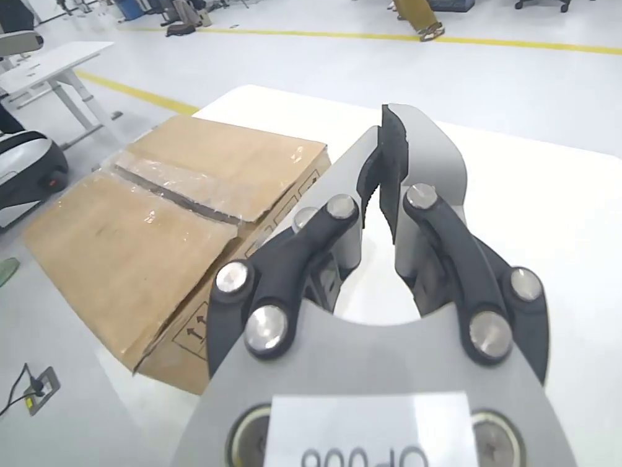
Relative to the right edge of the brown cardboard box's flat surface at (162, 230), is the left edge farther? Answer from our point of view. Yes.
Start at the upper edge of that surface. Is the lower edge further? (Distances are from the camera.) No.
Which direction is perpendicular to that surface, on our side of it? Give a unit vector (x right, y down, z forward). [-0.32, -0.54, -0.78]
